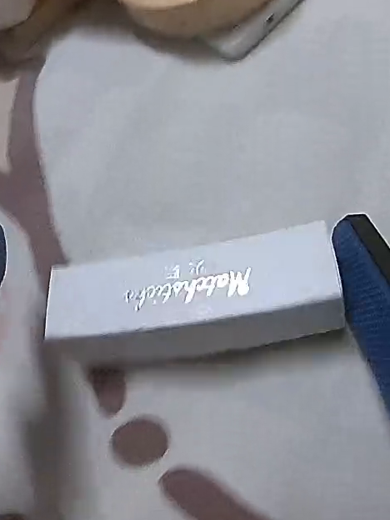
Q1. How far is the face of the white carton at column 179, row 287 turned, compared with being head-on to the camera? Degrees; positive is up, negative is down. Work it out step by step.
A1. Normal (right, down, forward): x=-0.27, y=-0.44, z=-0.85
Result: 25

